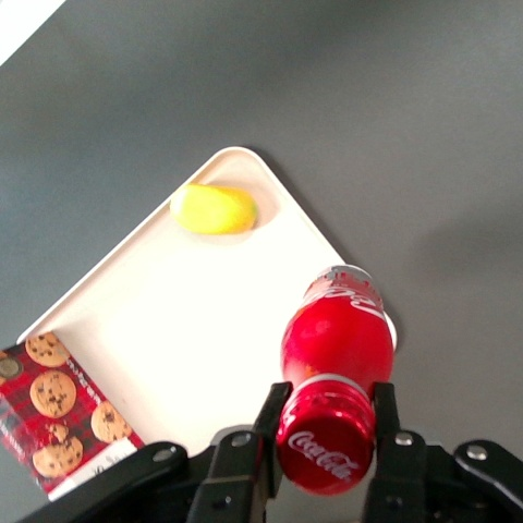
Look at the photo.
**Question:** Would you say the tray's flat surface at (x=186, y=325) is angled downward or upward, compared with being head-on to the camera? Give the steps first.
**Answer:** Normal (right, down, forward): [-0.32, 0.14, -0.94]
Result: Down.

